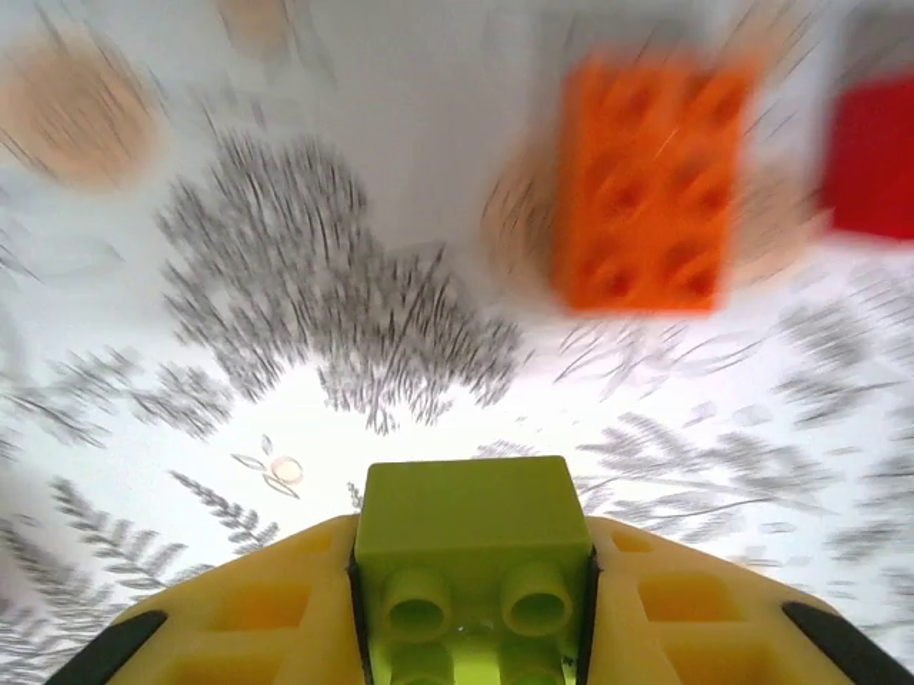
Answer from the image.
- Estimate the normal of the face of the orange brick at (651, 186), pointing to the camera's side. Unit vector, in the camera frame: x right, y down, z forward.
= x=0.02, y=0.31, z=-0.95
